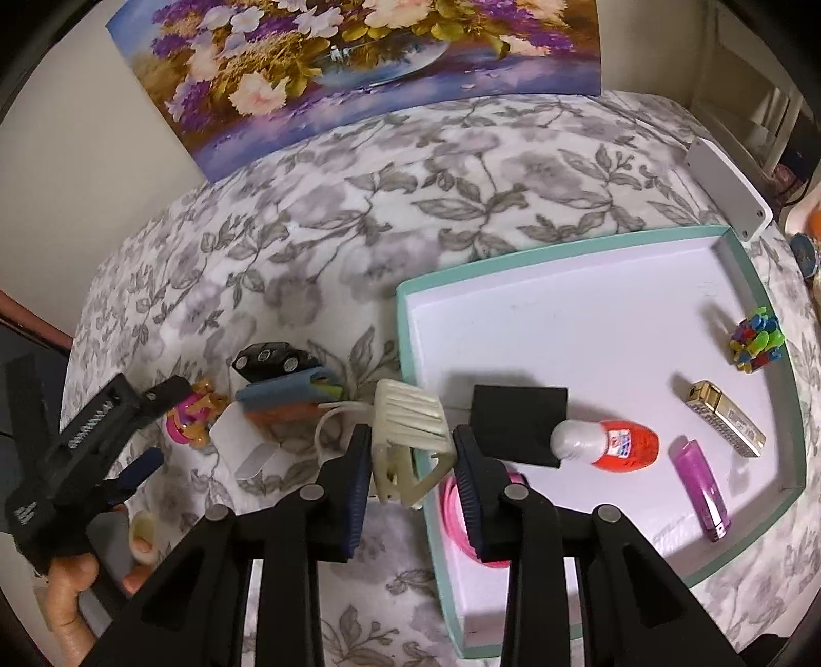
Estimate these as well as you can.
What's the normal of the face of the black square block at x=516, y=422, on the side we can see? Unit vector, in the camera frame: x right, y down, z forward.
x=-0.32, y=-0.40, z=-0.86
